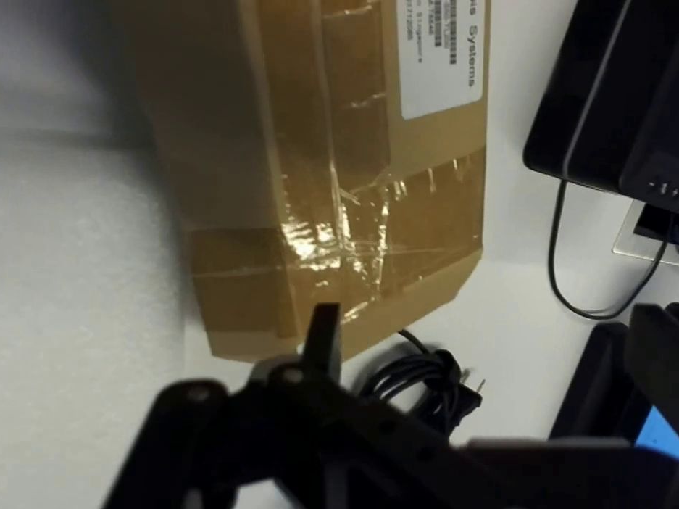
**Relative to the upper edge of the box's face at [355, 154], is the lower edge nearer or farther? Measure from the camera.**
farther

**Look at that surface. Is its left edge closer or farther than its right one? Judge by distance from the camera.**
closer

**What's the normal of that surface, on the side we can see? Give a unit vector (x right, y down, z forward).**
[0.58, 0.32, -0.75]

